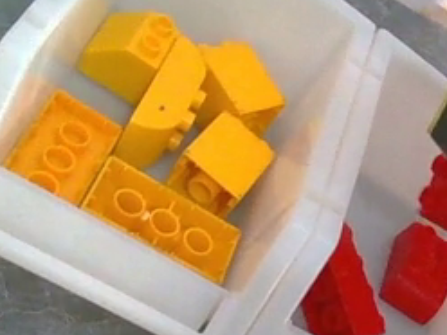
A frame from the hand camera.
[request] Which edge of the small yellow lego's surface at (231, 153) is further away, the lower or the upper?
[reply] upper
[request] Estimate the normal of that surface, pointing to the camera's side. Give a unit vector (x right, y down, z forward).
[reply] x=0.41, y=-0.53, z=-0.74
